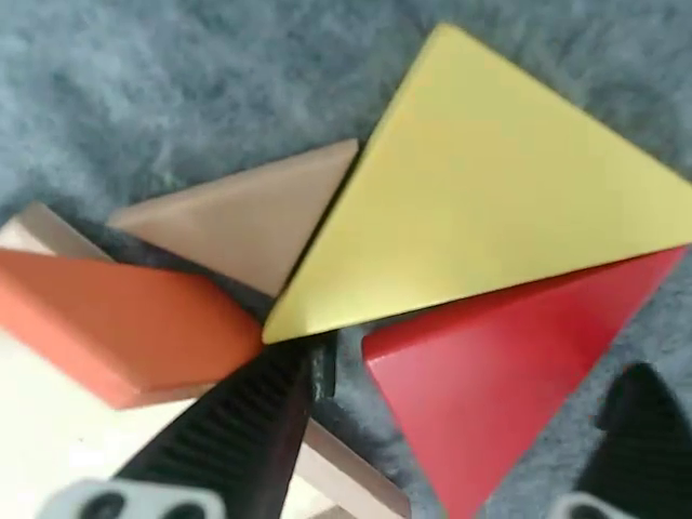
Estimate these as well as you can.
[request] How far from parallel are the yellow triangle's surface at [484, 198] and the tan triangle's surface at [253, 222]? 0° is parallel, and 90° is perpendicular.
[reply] 1°
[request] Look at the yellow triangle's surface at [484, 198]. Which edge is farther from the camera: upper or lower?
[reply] Lower
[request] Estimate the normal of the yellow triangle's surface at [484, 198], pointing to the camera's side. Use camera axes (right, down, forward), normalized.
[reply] [0.02, 0.50, -0.87]
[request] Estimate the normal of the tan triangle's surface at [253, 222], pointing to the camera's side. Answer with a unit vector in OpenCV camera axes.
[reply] [0.03, 0.51, -0.86]
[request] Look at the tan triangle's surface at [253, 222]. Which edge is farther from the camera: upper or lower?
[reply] Lower
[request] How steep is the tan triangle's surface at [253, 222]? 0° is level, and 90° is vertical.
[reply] 3°
